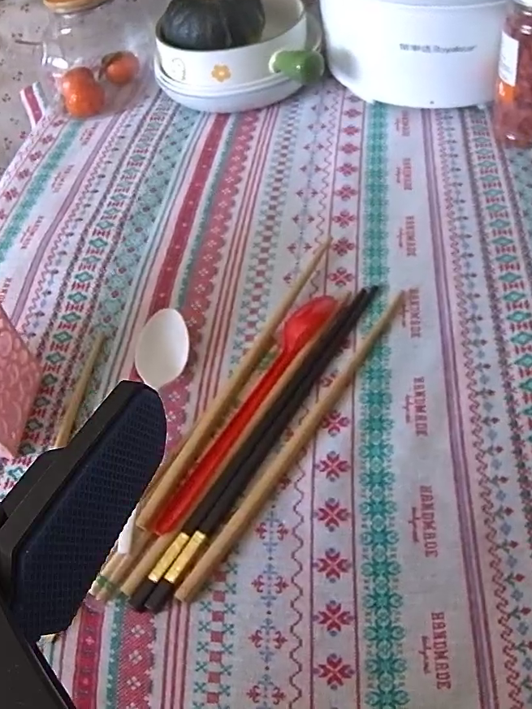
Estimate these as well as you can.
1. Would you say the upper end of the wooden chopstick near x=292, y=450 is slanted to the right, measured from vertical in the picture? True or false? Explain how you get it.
Ends: upper x=404, y=293; lower x=179, y=601
Result: True.
